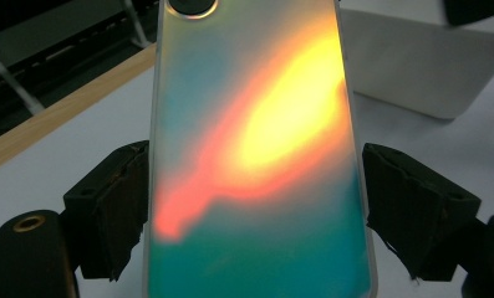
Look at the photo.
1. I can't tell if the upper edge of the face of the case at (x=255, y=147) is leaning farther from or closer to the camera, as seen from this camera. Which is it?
Farther from the camera
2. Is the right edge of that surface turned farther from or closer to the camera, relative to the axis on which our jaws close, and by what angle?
Farther from the camera by 2°
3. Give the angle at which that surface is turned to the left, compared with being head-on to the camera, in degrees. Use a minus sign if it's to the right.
-7
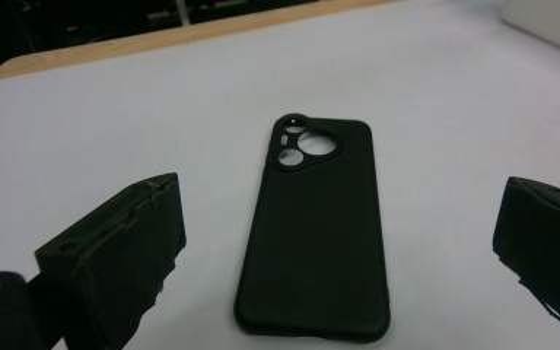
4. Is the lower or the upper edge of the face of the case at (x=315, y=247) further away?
The upper edge
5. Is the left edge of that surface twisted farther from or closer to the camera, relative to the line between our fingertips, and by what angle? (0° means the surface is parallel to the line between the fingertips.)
Closer to the camera by 2°
